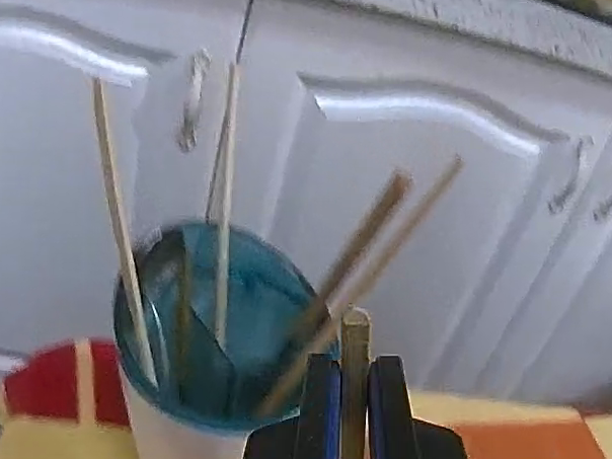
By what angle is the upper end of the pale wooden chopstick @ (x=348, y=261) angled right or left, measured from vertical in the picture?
Right by 34°.
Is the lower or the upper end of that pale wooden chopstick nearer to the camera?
Upper.
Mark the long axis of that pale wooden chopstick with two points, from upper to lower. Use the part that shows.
(x=407, y=173) and (x=289, y=348)
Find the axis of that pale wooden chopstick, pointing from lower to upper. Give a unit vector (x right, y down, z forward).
(0.50, -0.79, -0.35)
